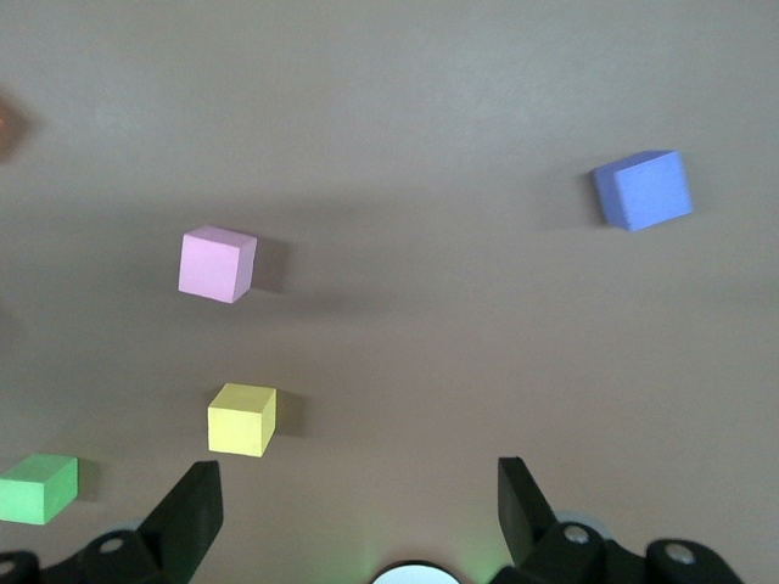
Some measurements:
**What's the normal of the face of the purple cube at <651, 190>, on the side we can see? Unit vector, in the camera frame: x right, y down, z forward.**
x=-0.03, y=0.25, z=-0.97

